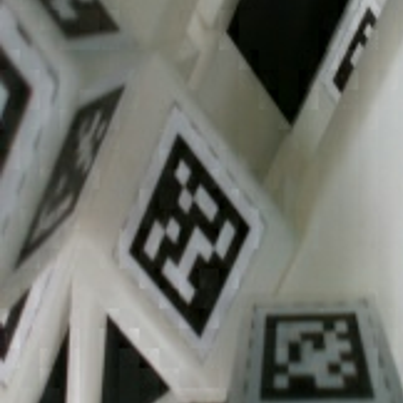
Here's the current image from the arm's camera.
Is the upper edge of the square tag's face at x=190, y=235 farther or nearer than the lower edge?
Nearer
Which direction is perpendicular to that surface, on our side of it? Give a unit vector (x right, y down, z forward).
(-0.20, 0.24, -0.95)
